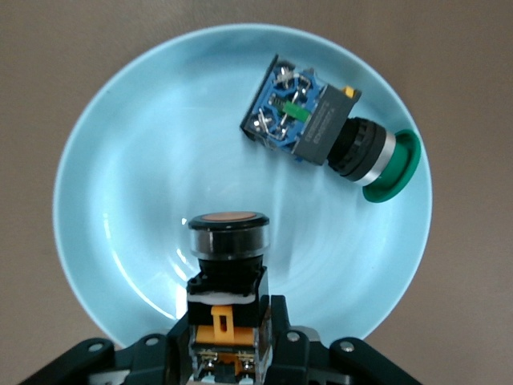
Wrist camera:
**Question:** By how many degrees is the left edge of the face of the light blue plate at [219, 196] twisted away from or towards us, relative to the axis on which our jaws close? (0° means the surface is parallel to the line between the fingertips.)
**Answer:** 7° towards.

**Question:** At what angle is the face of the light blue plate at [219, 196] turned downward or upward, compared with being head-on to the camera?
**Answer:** 15° down.

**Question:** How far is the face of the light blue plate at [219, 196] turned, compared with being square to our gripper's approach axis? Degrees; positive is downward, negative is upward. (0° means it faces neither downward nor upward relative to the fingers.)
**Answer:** 10

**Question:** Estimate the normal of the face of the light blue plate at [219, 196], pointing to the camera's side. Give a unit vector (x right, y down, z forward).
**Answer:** (0.12, 0.25, -0.96)

